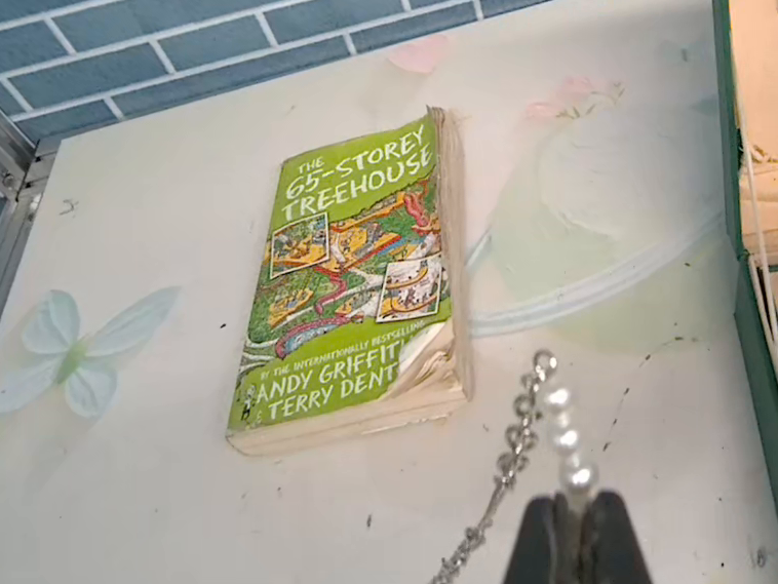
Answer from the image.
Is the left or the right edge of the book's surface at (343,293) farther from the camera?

Left

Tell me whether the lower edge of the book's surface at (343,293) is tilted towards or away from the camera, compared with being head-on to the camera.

Towards

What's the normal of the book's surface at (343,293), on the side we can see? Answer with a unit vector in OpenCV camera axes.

[-0.39, -0.52, -0.76]

